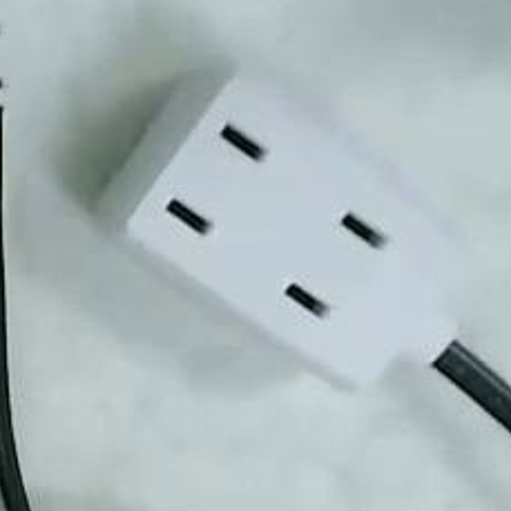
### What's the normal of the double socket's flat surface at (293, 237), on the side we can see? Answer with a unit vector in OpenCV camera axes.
[0.29, 0.13, -0.95]

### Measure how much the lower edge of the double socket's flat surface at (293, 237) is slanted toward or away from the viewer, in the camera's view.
Away by 7°

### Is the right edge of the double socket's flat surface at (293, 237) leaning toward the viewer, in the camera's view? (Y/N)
N

